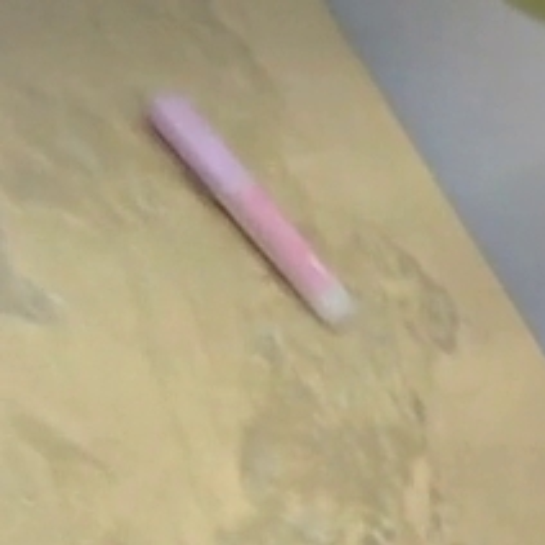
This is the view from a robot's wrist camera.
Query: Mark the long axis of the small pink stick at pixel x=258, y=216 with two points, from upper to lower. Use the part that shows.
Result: x=155, y=97 and x=346, y=318
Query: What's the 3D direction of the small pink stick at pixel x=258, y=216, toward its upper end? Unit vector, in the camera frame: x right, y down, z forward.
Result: [-0.62, -0.78, -0.08]
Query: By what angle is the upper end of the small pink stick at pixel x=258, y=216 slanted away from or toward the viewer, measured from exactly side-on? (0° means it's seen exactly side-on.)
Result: Toward by 2°
